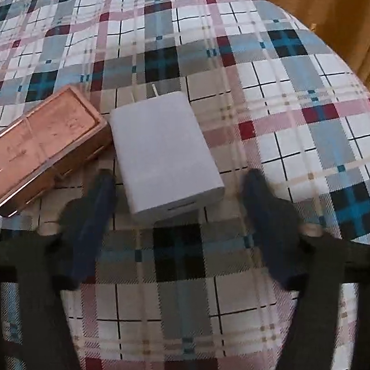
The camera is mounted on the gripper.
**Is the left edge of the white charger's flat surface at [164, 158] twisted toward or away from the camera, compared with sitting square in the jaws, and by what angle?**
Away by 4 degrees.

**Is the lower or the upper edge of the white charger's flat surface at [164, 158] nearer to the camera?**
Lower.

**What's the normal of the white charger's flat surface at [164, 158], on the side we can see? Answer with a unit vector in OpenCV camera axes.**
x=-0.04, y=-0.34, z=-0.94

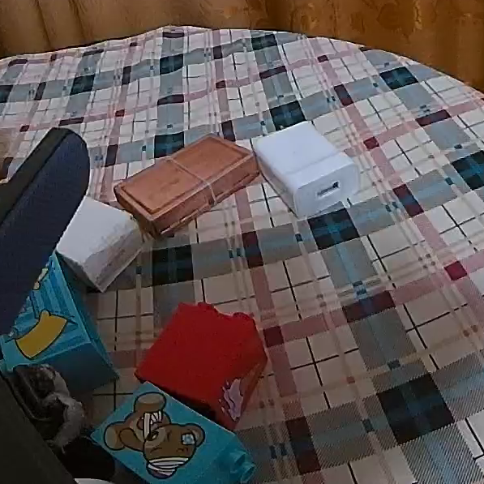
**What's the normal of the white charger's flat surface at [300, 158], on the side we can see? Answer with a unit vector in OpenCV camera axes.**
x=-0.20, y=-0.67, z=-0.72

